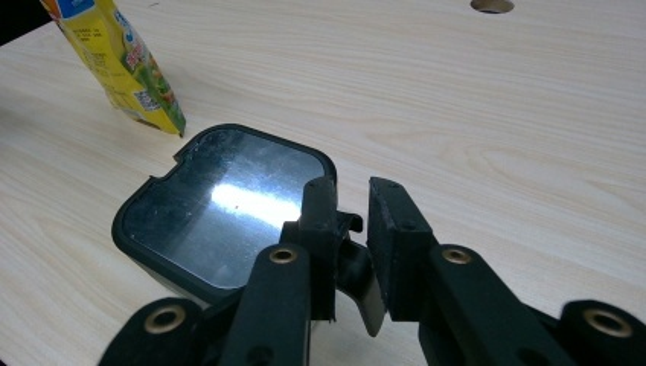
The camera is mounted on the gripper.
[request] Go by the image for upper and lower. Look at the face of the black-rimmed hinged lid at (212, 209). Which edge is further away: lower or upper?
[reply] upper
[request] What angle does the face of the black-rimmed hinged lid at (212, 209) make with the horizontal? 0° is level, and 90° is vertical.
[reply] 0°
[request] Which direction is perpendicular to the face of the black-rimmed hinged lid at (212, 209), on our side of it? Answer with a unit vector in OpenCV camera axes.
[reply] [-0.06, -0.62, -0.78]
